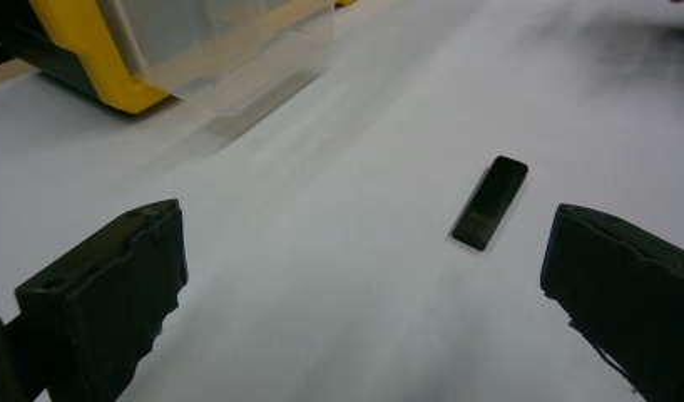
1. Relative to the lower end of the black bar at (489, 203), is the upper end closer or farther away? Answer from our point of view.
farther away
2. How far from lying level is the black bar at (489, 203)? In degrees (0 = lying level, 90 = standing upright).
1°
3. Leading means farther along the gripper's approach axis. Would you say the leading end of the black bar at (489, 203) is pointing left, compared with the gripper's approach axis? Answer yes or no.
no
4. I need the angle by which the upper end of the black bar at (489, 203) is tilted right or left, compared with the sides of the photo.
right by 31°
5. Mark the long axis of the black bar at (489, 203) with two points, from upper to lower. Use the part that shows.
(515, 160) and (465, 244)
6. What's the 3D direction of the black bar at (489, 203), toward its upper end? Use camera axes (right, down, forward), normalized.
x=0.58, y=-0.60, z=0.55
